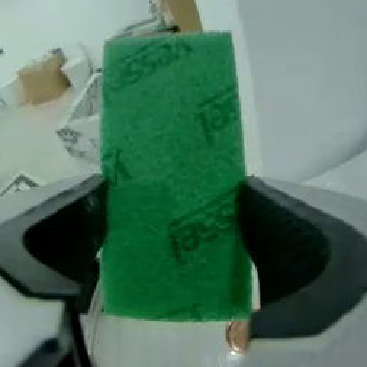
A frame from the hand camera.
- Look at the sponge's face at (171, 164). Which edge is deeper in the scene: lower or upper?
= The lower edge
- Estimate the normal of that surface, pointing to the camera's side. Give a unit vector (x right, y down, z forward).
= x=0.03, y=0.29, z=-0.96
